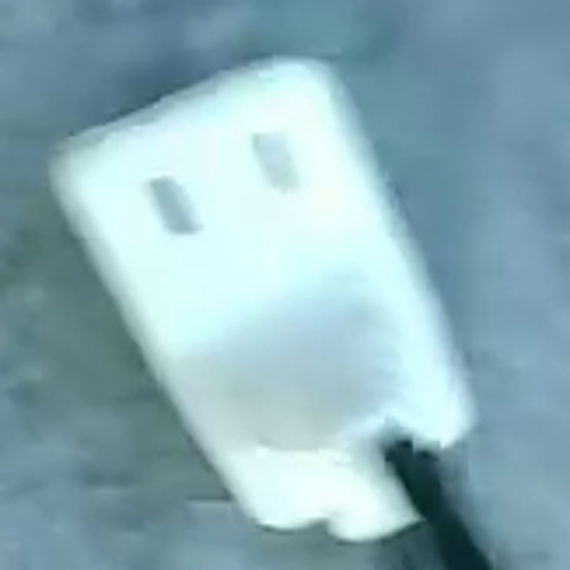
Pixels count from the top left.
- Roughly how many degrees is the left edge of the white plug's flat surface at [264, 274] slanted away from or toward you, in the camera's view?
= 0 deg.
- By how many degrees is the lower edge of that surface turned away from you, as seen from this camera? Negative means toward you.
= 5
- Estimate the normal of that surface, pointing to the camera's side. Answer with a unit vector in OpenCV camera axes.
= x=0.01, y=0.09, z=-1.00
